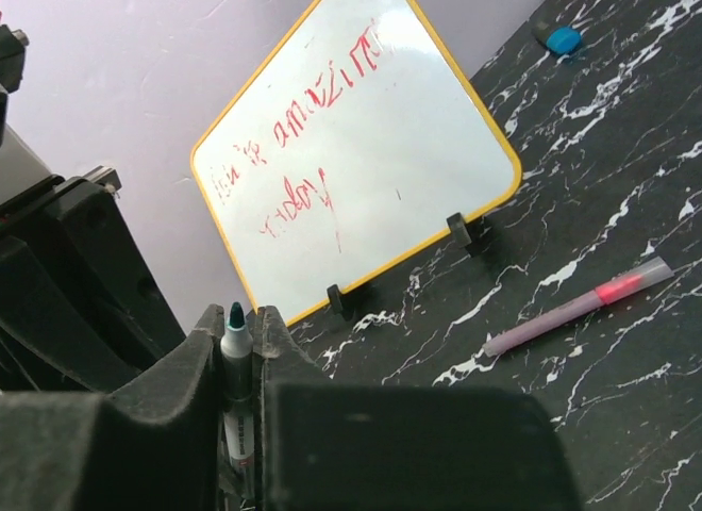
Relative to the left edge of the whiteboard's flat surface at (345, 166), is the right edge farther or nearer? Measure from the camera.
Nearer
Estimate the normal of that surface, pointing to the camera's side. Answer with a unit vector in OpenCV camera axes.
[-0.53, 0.13, -0.84]
